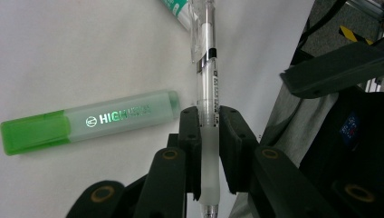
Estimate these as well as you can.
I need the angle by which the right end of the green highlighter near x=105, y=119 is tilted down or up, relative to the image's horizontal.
Up by 12°.

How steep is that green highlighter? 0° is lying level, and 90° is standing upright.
1°.

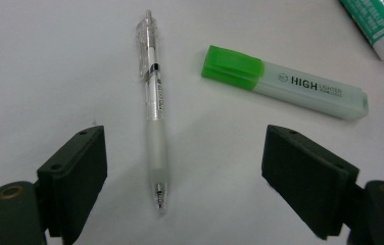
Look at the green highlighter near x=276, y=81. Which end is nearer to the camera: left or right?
The left end.

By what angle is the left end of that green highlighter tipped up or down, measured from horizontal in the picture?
Up by 18°.

